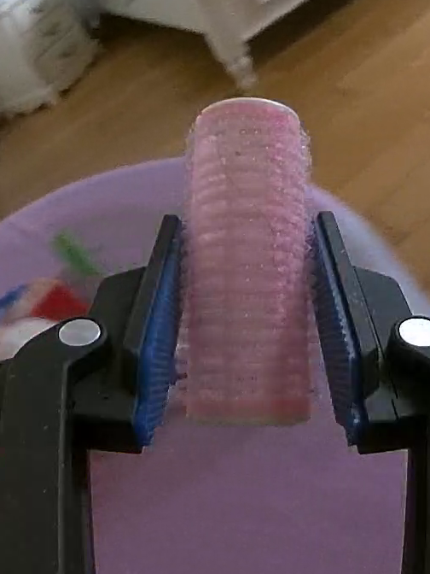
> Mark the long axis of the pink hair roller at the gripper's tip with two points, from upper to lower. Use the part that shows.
(252, 98) and (246, 424)
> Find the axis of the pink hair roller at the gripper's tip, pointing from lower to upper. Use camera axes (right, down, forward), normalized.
x=0.04, y=-0.99, z=0.12
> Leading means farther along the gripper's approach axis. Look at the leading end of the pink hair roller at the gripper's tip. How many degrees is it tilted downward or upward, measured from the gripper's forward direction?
49 degrees up
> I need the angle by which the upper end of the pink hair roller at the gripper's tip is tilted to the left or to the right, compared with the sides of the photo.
1 degree right
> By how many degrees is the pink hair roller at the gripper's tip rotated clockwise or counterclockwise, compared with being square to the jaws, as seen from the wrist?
2 degrees CW
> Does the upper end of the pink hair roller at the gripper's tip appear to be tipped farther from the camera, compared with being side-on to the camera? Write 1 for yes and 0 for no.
1
